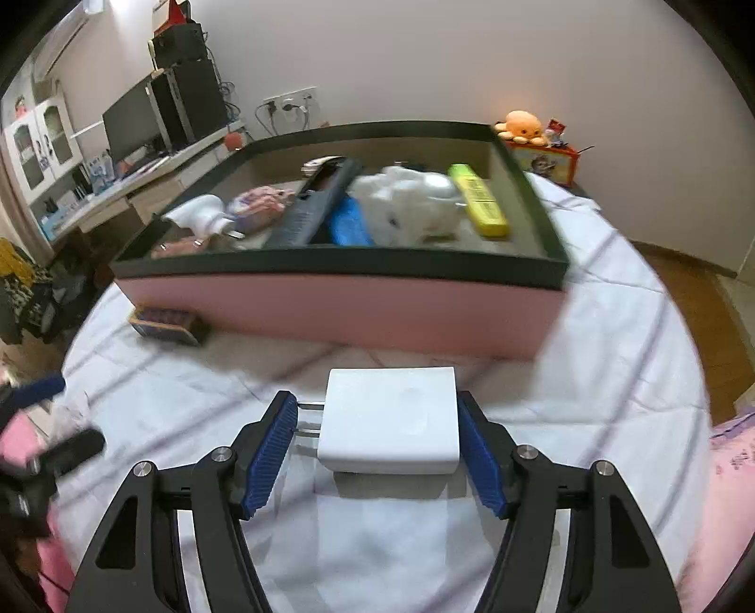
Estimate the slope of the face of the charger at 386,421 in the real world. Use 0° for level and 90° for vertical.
1°.
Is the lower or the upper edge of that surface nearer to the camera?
The lower edge.
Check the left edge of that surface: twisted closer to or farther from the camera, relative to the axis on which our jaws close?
Farther from the camera.
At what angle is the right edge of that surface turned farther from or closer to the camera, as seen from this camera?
6° closer to the camera.
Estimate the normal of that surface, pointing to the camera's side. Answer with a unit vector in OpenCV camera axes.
x=-0.13, y=-0.68, z=-0.72
